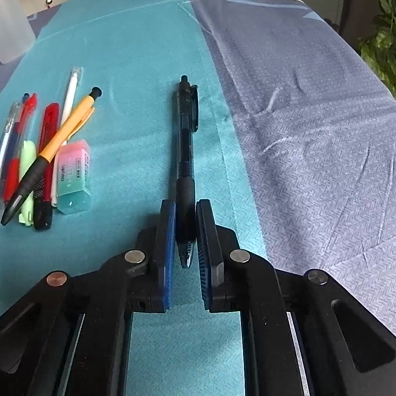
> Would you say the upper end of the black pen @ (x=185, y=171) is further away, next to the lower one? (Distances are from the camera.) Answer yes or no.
Yes
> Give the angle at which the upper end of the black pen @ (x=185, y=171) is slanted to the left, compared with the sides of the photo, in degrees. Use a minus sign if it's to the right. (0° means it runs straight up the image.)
-1
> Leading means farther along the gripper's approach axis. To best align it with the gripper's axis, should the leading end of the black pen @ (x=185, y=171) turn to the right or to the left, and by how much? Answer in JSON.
{"turn": "left", "degrees": 1}
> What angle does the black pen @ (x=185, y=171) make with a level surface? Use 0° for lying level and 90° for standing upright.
2°
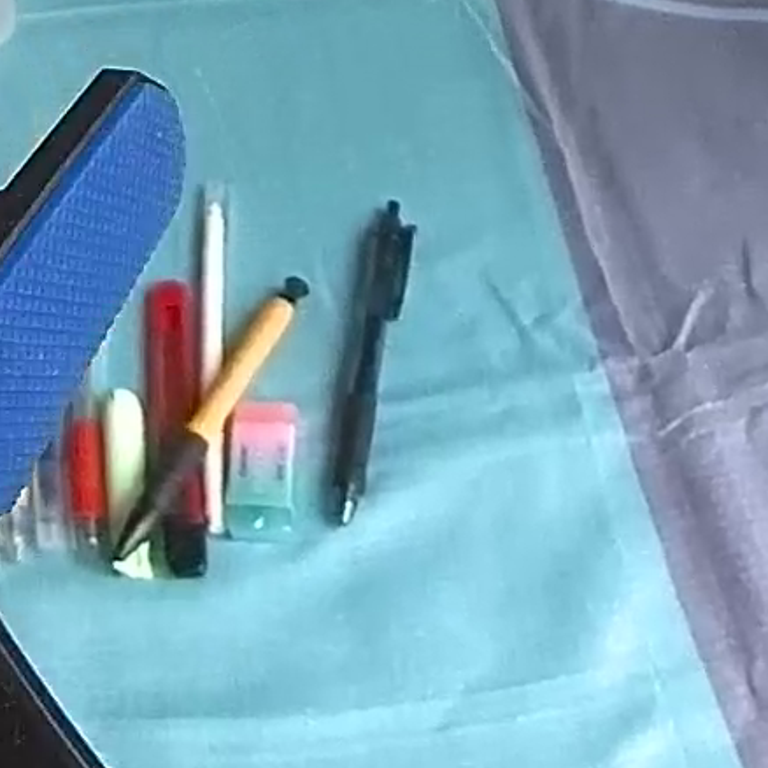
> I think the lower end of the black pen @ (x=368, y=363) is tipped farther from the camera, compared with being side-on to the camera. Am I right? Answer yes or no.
No
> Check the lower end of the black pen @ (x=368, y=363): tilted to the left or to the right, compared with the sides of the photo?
Left
